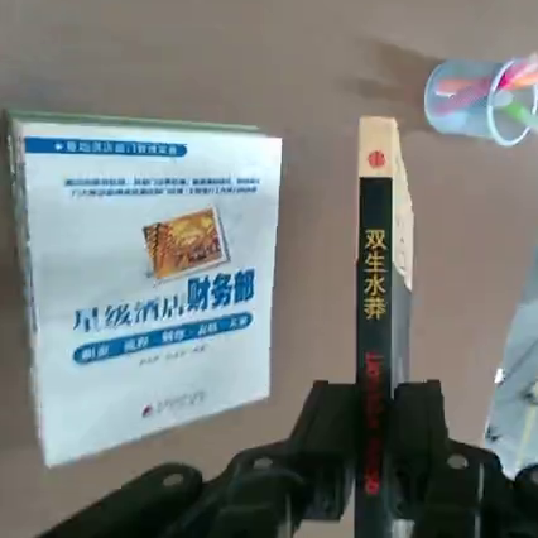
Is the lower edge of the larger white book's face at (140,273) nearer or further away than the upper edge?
further away
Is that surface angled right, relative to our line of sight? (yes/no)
yes
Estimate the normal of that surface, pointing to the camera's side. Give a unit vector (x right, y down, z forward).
[0.49, 0.32, -0.81]
